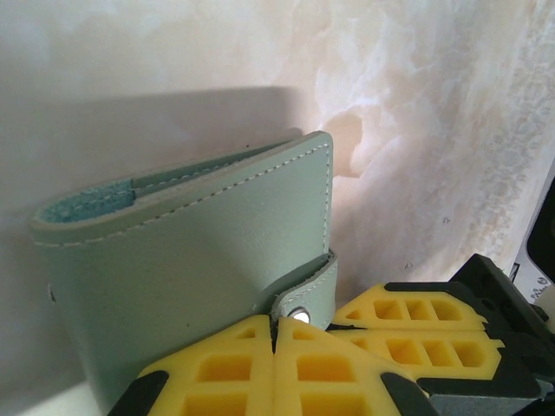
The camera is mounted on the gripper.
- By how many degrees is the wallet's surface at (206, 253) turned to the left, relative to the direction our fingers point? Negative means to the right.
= -43
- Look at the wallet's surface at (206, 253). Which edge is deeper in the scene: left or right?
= Right.
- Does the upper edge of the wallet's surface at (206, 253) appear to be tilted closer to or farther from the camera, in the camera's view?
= Closer.
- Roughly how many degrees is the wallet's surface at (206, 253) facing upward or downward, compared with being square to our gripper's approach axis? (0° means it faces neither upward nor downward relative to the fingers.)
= 3° up.
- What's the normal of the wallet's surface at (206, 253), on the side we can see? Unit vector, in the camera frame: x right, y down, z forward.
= (0.69, 0.28, -0.67)
